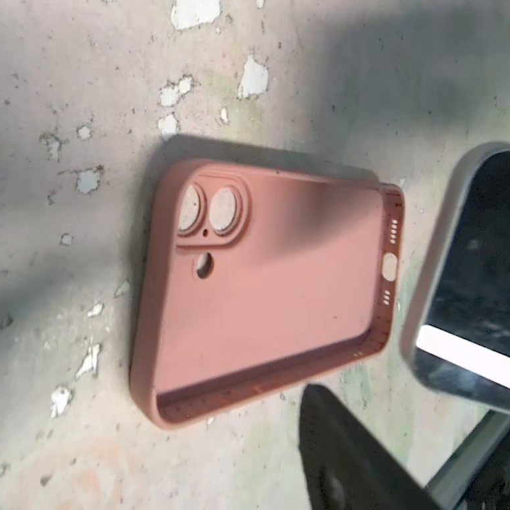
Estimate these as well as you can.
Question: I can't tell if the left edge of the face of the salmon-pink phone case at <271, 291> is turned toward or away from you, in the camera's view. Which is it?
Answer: Toward

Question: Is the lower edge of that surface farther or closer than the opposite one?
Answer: Farther

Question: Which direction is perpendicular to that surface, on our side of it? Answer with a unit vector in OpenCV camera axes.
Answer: [0.78, 0.21, -0.59]

